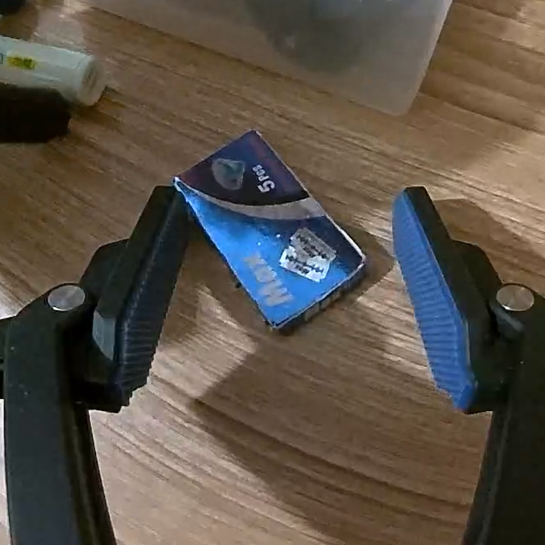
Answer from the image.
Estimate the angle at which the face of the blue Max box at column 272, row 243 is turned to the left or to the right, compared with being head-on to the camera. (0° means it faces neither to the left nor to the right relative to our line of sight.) 4 deg to the left
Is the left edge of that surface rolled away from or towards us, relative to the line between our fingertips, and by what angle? 2 deg away from us
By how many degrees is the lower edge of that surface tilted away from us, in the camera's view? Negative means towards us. -19
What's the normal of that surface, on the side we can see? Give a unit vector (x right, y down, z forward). [-0.06, -0.26, -0.96]
